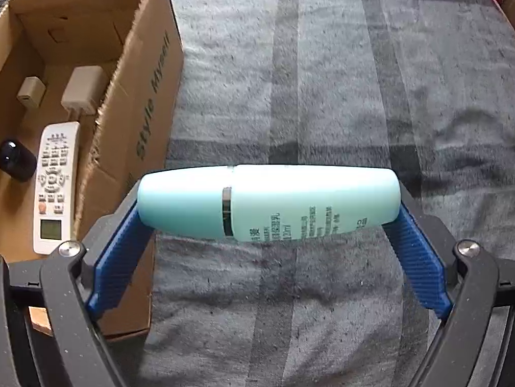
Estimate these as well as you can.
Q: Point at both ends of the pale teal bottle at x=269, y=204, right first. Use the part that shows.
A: x=401, y=195 and x=137, y=201
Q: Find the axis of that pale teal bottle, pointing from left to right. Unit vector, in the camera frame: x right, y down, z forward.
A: (1.00, -0.02, -0.03)
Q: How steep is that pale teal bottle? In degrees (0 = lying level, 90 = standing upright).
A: 1 degree
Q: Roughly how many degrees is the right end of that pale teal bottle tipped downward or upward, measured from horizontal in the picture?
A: 1 degree up
